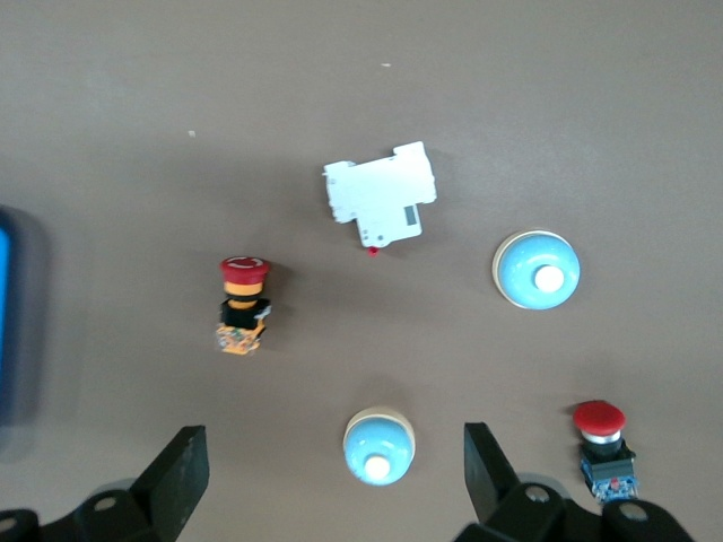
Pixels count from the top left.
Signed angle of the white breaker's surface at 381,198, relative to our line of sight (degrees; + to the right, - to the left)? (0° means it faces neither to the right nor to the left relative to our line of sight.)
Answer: -2
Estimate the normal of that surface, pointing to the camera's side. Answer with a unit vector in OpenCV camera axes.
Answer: (-0.09, 0.20, -0.98)
